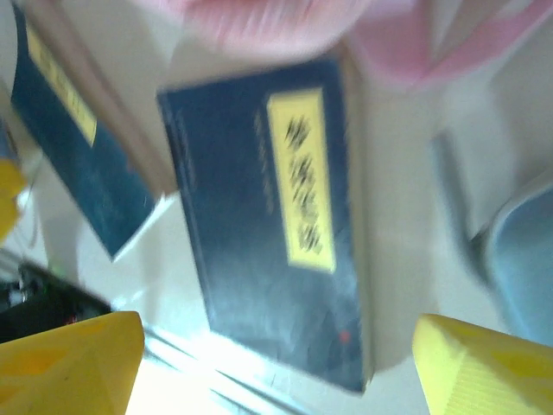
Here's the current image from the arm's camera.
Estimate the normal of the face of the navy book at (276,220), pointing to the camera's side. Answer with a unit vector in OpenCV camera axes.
x=-0.57, y=0.33, z=-0.76
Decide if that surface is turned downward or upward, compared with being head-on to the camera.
Downward.
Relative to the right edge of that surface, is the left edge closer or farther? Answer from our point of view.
Farther.
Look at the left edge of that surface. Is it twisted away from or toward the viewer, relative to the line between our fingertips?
Away from the viewer.
